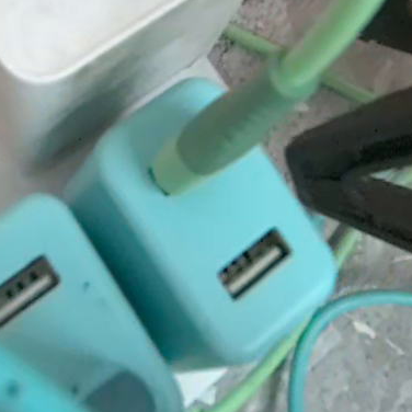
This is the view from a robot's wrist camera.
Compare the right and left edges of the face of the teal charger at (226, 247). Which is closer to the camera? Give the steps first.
Normal (right, down, forward): (0.30, -0.12, -0.95)
Result: Left.
